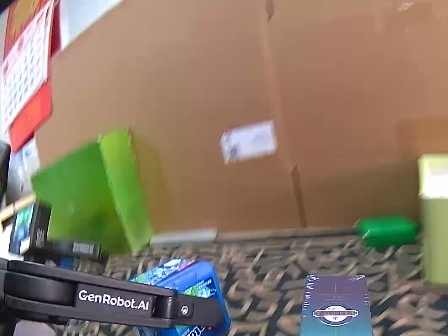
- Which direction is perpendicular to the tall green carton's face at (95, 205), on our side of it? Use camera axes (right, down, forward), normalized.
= x=-0.42, y=0.23, z=-0.88
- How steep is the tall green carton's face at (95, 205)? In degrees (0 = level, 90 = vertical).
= 88 deg
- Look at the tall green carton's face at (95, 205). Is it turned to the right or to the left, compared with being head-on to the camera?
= left
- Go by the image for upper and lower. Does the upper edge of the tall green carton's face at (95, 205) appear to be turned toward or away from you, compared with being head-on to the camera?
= toward
